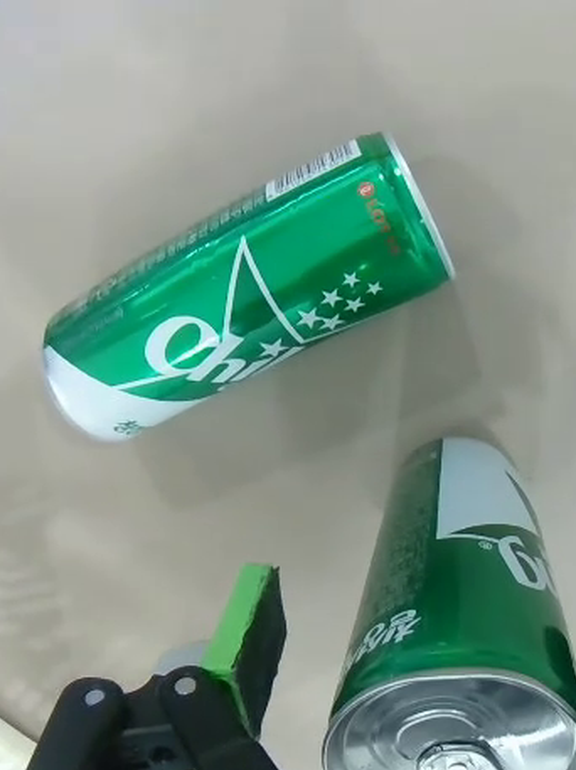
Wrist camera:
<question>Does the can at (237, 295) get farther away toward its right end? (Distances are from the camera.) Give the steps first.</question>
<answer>Ends: right (422, 199); left (58, 405)
Axis, left to right (right, down, forward): x=0.85, y=-0.43, z=-0.29
Result: no</answer>
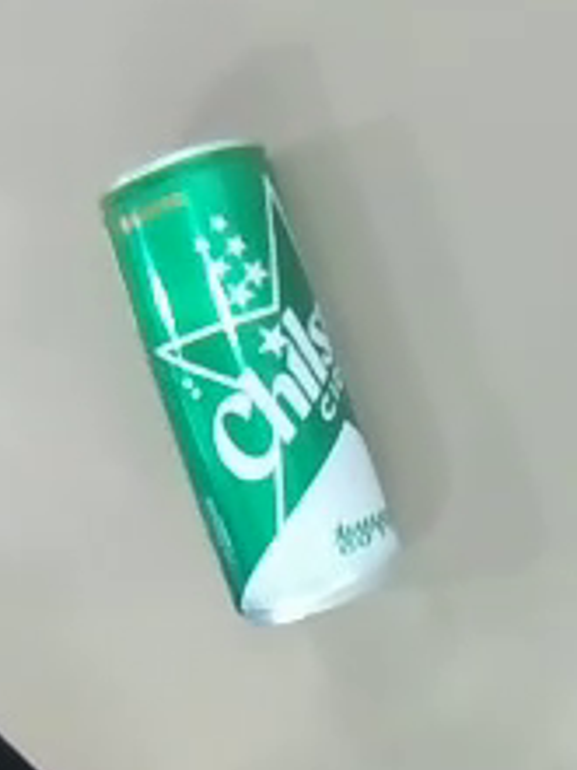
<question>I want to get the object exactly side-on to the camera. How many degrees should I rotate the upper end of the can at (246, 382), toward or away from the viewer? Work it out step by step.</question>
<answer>Ends: upper (180, 152); lower (319, 610)
Axis, lower to upper (right, down, forward): x=-0.30, y=-0.95, z=0.03
Result: turn it 3 degrees toward the viewer</answer>
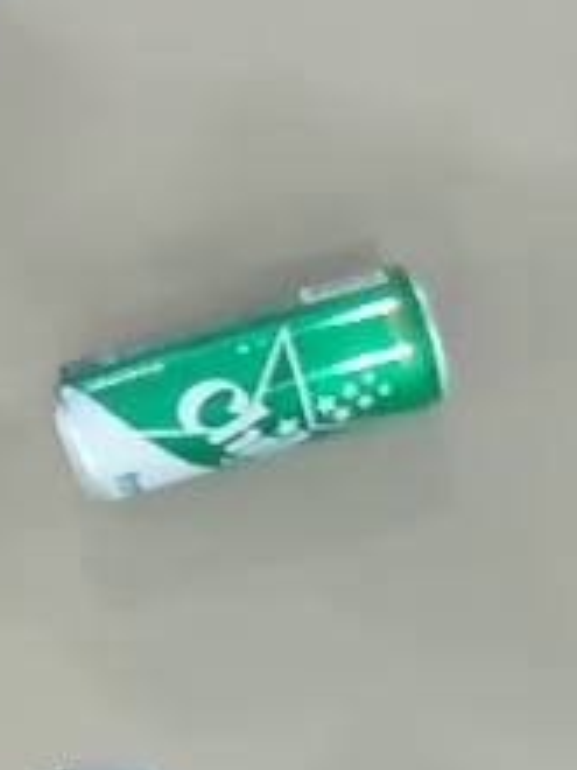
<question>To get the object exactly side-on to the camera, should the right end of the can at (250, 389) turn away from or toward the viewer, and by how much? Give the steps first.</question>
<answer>Ends: right (438, 333); left (64, 449)
Axis, left to right (right, down, forward): x=0.95, y=-0.30, z=0.05
Result: turn it 2 degrees toward the viewer</answer>
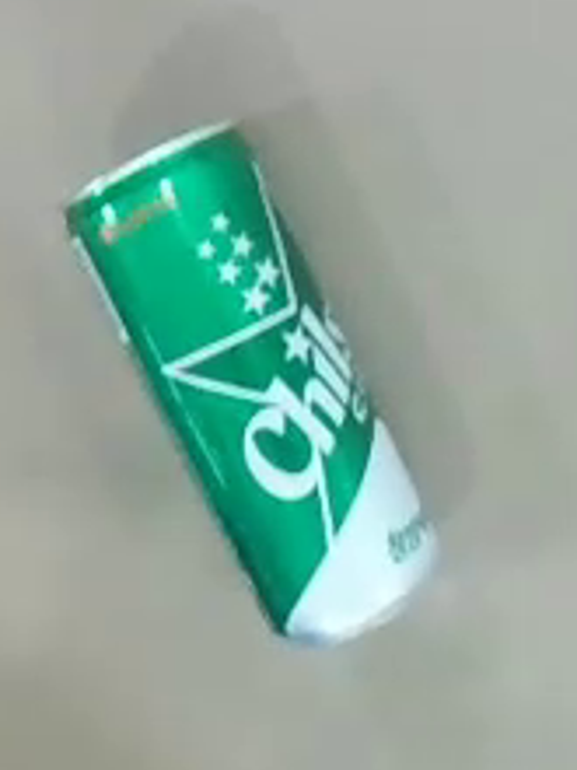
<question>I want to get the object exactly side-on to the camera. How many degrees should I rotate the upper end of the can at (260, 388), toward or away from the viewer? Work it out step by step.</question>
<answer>Ends: upper (141, 156); lower (380, 620)
Axis, lower to upper (right, down, forward): x=-0.45, y=-0.88, z=-0.13
Result: turn it 7 degrees away from the viewer</answer>
